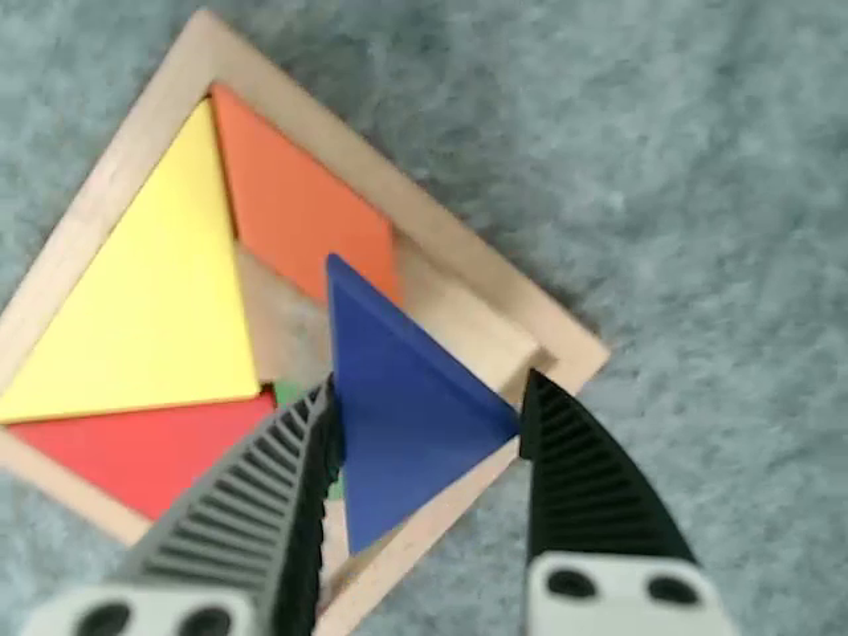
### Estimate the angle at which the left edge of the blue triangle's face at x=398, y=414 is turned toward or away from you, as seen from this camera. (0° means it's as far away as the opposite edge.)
away from me by 6 degrees

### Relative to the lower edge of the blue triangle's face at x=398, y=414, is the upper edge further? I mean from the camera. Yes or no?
no

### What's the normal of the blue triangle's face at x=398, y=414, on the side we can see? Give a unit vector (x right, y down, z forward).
(-0.05, 0.43, -0.90)

